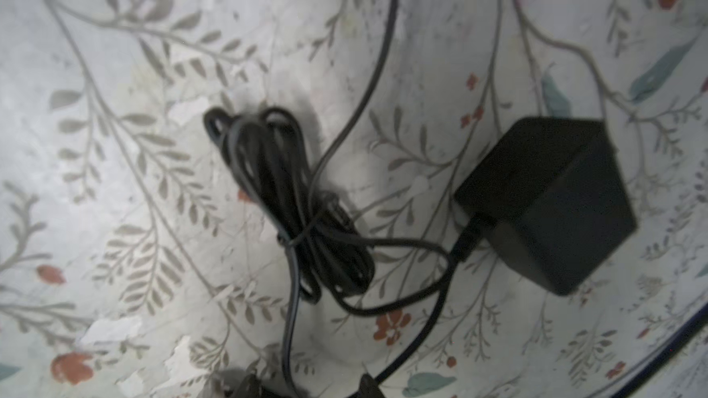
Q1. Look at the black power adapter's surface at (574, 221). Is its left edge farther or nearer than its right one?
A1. nearer

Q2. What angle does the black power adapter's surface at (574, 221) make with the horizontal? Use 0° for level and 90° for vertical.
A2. 1°

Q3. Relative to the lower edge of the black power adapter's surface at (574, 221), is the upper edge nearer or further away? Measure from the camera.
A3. nearer

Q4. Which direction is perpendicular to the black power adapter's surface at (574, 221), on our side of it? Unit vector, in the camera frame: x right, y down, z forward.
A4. (0.38, 0.28, -0.88)

